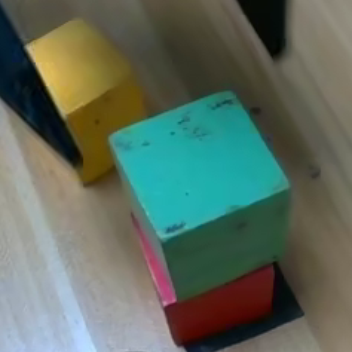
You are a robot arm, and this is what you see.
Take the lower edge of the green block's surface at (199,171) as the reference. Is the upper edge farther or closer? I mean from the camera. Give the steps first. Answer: Normal (right, down, forward): (-0.14, -0.61, -0.78)
Result: Farther
